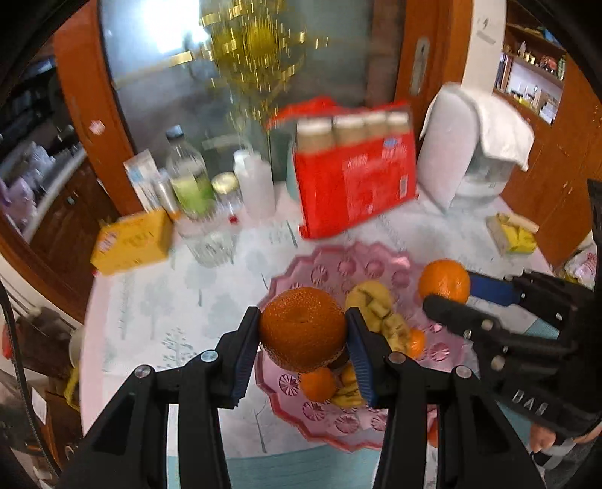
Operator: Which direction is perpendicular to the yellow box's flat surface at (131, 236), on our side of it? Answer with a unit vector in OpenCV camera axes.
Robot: [0.01, -0.61, -0.79]
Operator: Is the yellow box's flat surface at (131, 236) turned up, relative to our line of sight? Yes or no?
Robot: Yes.
